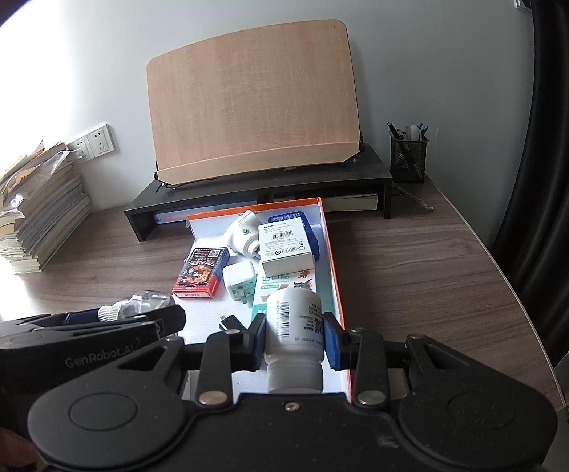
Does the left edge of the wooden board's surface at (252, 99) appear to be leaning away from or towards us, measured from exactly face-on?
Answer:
away
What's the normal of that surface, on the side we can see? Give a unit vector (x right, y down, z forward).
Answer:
[-0.11, 0.35, -0.93]
